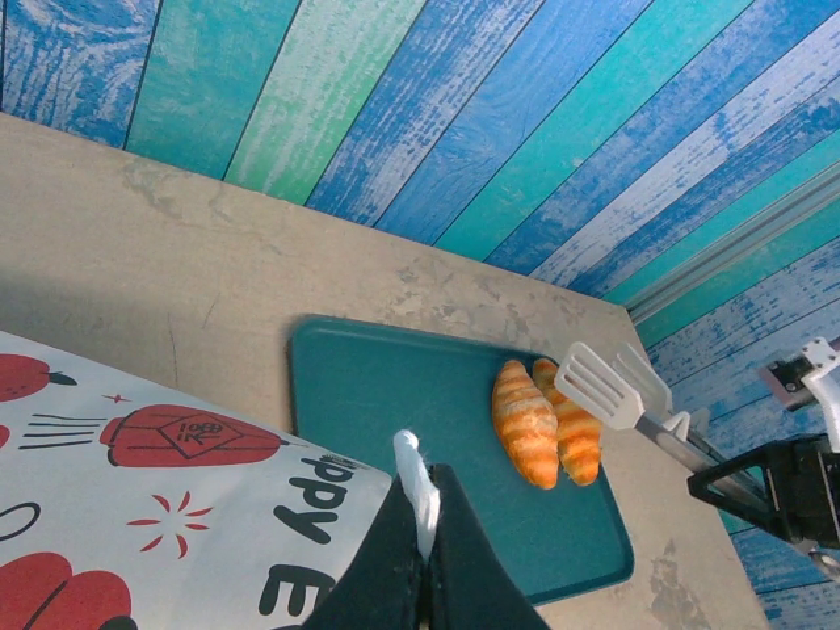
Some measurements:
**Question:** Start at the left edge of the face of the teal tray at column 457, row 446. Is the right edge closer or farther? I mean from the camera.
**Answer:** farther

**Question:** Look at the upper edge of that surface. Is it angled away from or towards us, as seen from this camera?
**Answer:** away from us

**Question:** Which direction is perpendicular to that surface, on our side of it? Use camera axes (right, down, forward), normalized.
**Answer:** x=0.55, y=-0.52, z=-0.65

